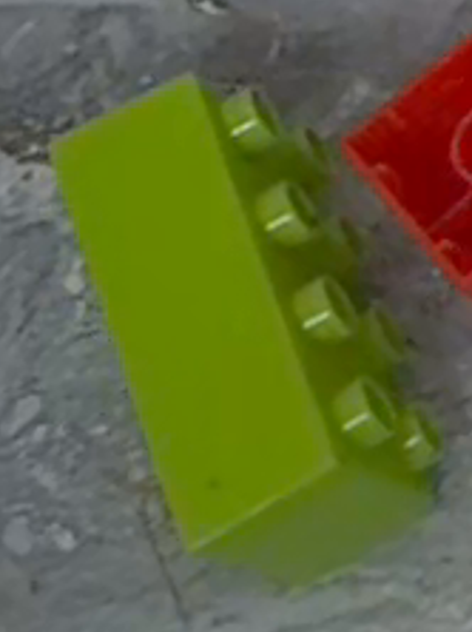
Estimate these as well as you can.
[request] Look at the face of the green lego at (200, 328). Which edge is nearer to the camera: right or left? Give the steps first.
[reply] Normal (right, down, forward): [-0.48, -0.26, -0.84]
Result: the right edge
